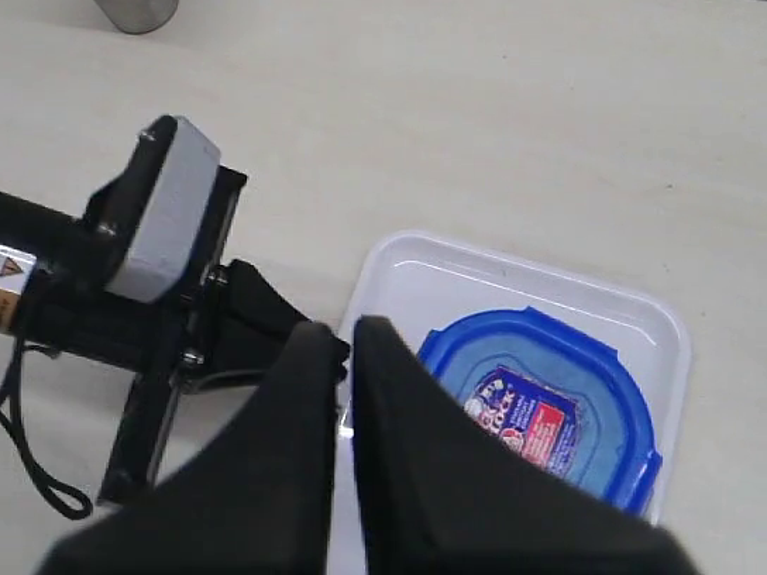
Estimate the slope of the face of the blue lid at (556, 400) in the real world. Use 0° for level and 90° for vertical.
2 degrees.

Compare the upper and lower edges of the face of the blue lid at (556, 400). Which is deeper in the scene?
The upper edge.

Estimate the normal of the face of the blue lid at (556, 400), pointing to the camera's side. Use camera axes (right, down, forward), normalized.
x=-0.09, y=-0.29, z=-0.95

